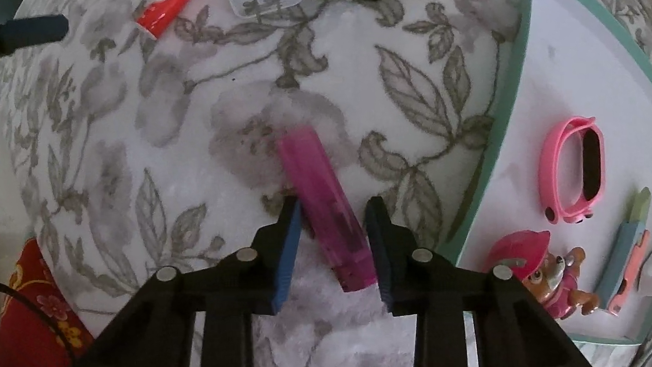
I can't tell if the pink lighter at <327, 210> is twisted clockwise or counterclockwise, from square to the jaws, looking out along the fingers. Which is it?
Counterclockwise
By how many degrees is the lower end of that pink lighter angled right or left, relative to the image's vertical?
Right by 26°
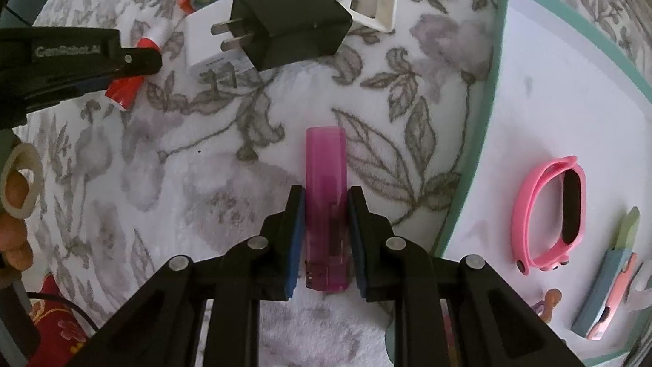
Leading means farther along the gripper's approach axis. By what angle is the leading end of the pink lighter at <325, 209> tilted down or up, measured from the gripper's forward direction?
Up by 62°
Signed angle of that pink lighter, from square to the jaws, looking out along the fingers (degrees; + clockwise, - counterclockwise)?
-1
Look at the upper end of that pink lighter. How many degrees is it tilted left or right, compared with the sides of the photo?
0°
